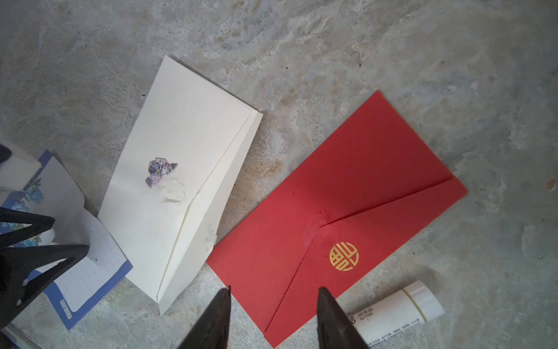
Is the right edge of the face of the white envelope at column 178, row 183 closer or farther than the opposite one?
Closer

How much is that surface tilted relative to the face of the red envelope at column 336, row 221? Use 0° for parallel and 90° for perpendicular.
1°

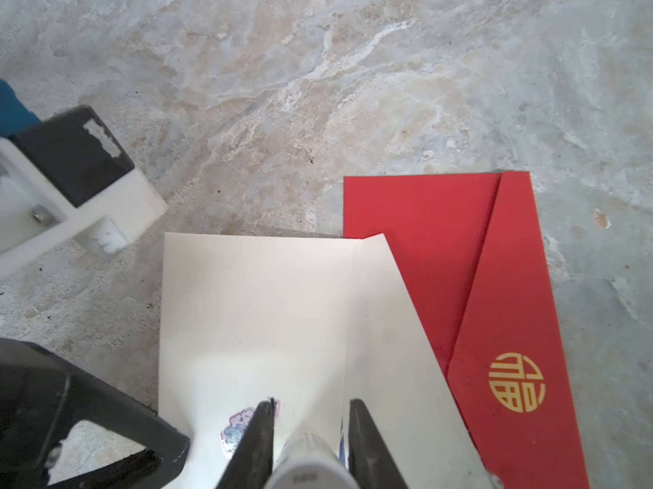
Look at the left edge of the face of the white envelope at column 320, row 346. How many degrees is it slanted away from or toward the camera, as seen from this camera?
1° away

